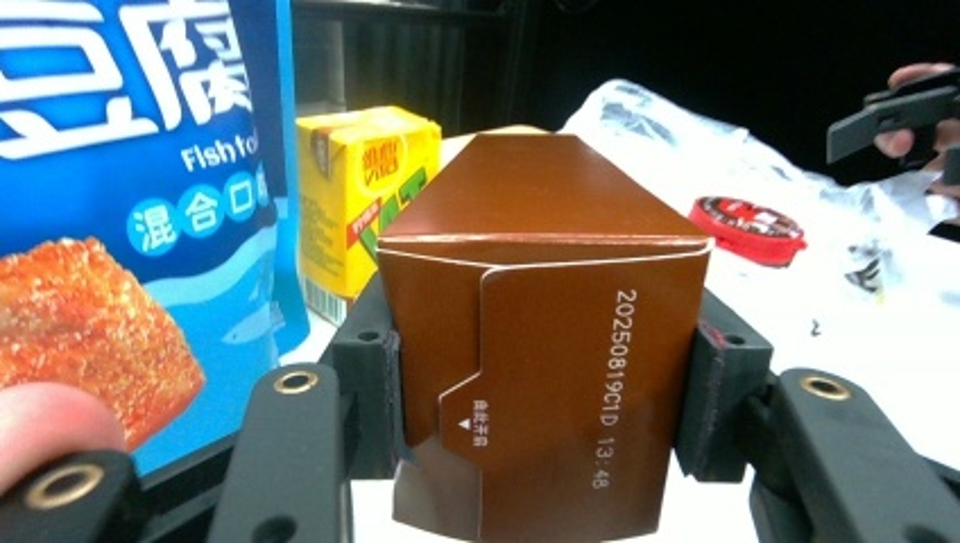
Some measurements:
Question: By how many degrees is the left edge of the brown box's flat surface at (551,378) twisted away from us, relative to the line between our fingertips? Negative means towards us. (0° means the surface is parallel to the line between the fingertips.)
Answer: 0

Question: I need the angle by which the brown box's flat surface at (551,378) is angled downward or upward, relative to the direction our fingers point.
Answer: 4° down

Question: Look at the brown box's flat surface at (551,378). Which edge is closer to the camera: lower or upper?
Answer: upper

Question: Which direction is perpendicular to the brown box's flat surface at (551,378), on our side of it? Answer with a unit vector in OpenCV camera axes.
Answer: (0.00, 0.37, -0.93)

